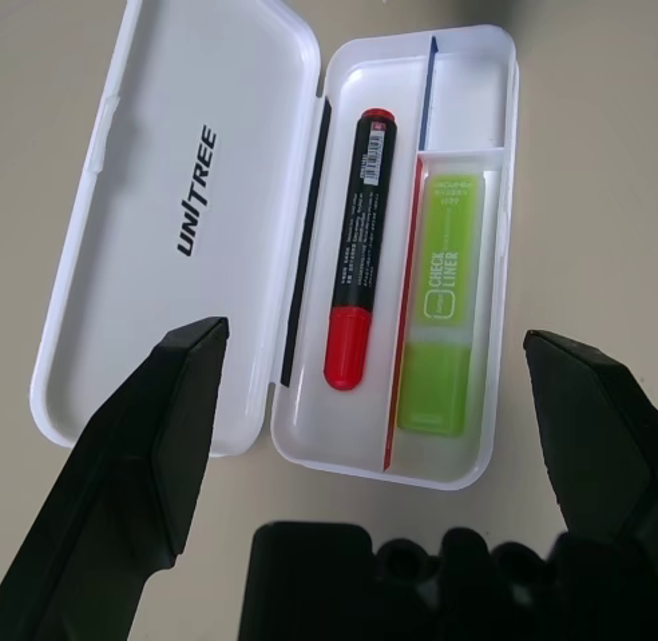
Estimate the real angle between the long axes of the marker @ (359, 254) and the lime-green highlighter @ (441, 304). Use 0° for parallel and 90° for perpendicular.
1 degree
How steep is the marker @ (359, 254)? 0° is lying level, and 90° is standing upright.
2 degrees
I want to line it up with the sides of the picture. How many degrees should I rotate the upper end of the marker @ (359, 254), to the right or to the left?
Turn it to the left by 8 degrees
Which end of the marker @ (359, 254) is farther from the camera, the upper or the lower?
The upper end
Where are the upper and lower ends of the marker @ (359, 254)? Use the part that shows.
(379, 108) and (341, 390)
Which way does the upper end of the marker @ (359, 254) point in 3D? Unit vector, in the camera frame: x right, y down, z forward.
(0.14, -0.97, 0.18)
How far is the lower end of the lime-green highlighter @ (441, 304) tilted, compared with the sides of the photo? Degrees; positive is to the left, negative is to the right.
6
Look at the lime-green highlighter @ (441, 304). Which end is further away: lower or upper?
The upper end
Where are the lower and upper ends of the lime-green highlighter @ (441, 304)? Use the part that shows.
(426, 432) and (455, 172)
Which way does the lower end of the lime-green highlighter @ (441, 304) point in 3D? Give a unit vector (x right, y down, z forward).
(-0.15, 0.97, -0.19)
